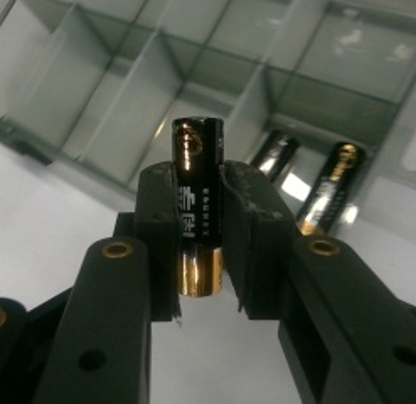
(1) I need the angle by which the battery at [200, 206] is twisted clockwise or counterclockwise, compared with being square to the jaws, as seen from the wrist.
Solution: CCW by 2°
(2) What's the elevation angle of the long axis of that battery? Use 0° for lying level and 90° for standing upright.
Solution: 20°
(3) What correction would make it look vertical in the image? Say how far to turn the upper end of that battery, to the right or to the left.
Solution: Turn it right by 1°
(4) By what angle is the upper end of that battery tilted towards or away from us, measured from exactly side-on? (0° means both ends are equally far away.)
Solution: Towards by 8°
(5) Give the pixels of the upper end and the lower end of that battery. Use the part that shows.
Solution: [199, 116] and [200, 297]
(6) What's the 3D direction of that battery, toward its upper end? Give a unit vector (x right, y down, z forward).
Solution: (-0.01, -0.99, -0.12)
